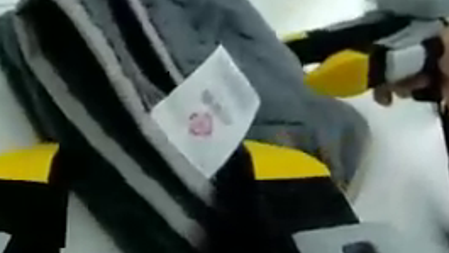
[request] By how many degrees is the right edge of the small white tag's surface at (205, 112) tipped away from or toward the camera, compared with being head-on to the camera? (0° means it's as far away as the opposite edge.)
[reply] 41 deg away.
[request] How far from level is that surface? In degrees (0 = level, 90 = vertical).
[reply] 21 deg.
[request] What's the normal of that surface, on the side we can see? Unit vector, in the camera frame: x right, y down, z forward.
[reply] (0.66, -0.27, -0.70)
